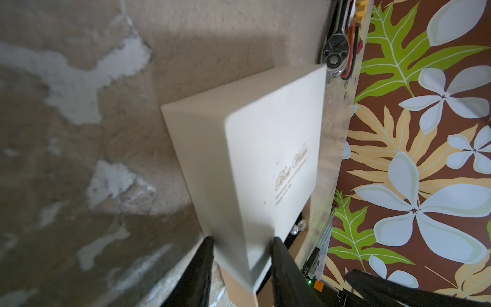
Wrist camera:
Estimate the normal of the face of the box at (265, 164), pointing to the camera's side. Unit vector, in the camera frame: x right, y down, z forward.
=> [0.78, 0.22, -0.59]
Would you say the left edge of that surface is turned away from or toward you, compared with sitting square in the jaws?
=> toward me
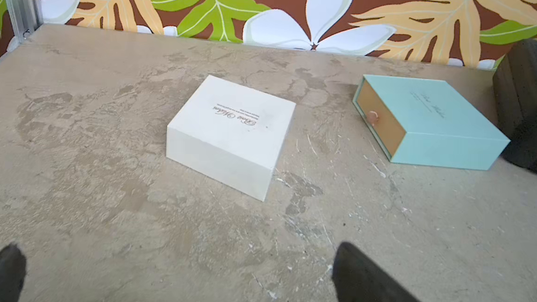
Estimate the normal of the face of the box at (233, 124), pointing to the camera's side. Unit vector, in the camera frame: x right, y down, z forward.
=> [0.21, -0.71, -0.67]
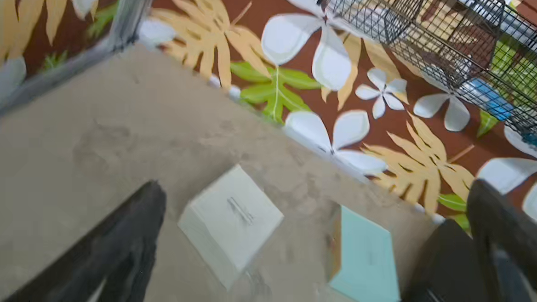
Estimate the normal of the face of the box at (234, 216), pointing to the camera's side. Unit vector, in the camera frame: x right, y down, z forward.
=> [0.38, -0.59, -0.72]
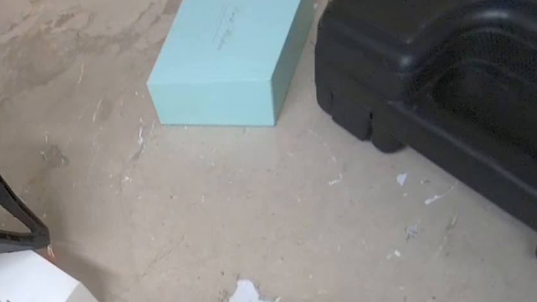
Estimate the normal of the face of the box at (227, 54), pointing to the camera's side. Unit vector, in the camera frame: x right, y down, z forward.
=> [-0.14, -0.67, -0.73]
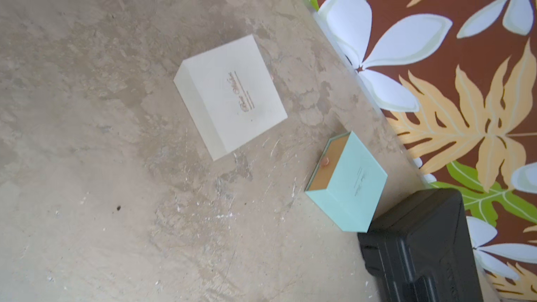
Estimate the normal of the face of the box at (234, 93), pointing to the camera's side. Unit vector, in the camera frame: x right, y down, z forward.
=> [0.60, -0.22, -0.77]
